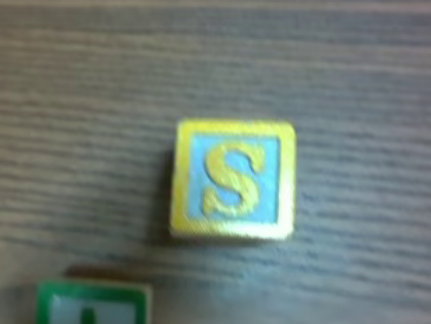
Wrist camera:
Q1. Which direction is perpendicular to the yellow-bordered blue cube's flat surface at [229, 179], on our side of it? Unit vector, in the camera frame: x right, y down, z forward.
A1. x=0.10, y=-0.20, z=-0.97

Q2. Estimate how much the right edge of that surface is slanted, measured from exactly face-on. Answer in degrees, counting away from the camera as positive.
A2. 7

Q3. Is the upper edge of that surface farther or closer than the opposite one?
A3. Farther

